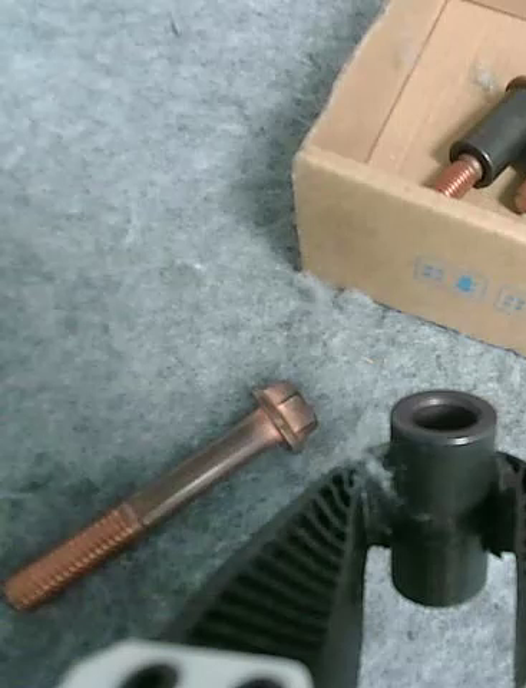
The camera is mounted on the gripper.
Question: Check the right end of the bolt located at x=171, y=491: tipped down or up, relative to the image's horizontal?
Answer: up

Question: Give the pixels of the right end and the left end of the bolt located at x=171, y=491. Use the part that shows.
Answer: x=305, y=399 and x=10, y=603

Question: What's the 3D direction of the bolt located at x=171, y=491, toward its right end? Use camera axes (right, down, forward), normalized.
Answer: x=0.83, y=-0.55, z=0.10

